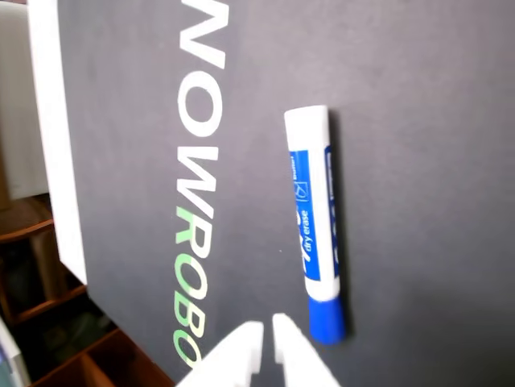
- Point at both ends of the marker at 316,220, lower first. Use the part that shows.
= 329,343 and 305,107
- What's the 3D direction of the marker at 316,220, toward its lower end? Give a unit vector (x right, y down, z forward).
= x=0.14, y=0.97, z=0.21
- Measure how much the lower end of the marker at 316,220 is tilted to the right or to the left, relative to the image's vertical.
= 6 degrees right
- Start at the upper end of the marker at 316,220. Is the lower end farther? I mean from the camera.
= yes
